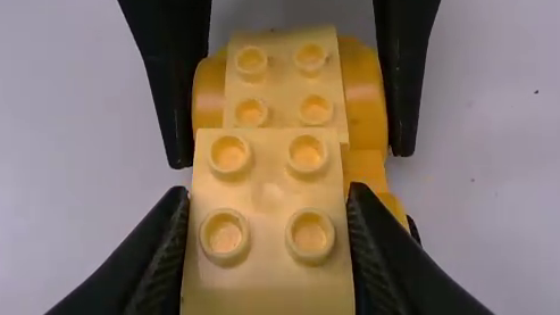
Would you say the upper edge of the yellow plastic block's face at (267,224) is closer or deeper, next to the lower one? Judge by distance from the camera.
deeper
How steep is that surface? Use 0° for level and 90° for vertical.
3°
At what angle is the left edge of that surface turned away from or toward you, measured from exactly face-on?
away by 5°
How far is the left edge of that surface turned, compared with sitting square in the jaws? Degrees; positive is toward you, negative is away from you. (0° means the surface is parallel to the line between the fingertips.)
-4
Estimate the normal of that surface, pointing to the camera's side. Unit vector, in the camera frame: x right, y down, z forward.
x=-0.05, y=-0.40, z=-0.92
